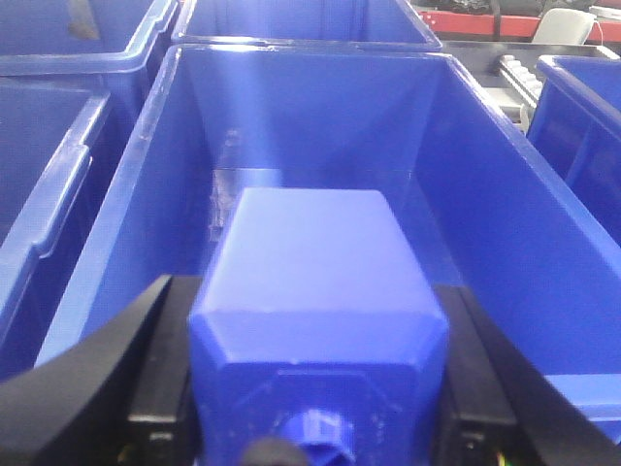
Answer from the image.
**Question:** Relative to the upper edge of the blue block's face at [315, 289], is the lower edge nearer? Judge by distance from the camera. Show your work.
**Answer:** Normal (right, down, forward): [0.05, -0.87, -0.50]
Result: yes

